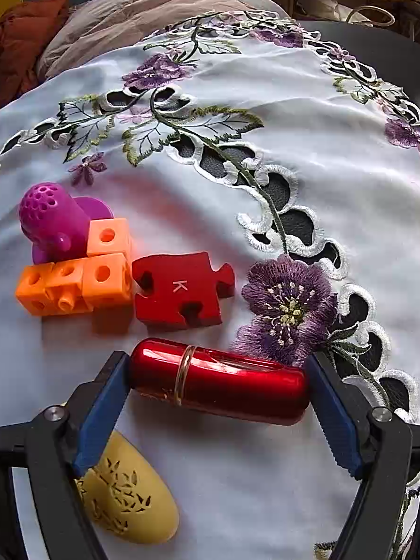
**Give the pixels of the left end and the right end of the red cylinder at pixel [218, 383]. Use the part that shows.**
[130, 360] and [309, 400]

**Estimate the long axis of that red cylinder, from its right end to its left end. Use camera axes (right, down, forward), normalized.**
(-0.97, -0.20, 0.14)

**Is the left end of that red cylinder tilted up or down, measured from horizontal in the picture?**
Up.

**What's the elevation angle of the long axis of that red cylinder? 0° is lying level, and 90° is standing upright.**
1°.

